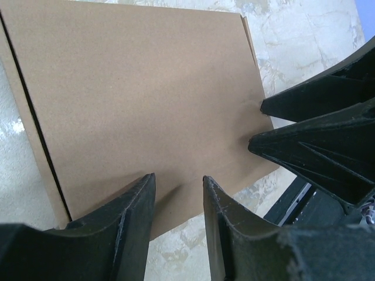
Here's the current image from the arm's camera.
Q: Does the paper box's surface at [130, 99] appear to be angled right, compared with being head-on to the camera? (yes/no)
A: Yes.
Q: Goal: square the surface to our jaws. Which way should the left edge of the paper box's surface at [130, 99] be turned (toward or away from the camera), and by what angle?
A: Turn it away from the camera by 34°.
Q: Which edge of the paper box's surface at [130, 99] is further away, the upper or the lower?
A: The upper edge.
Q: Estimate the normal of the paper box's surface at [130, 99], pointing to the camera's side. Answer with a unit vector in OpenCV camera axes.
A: x=0.56, y=-0.09, z=-0.82
